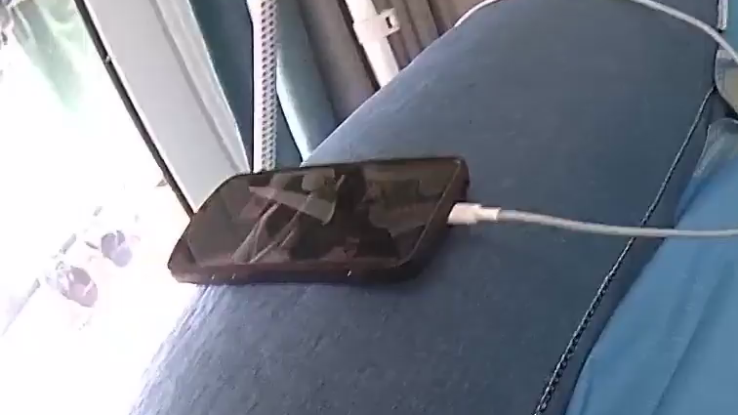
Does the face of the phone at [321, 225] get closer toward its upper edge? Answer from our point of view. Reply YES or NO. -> NO
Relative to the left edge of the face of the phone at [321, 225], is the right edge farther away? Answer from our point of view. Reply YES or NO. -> NO
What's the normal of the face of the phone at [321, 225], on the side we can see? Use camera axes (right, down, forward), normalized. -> (-0.33, -0.75, -0.57)
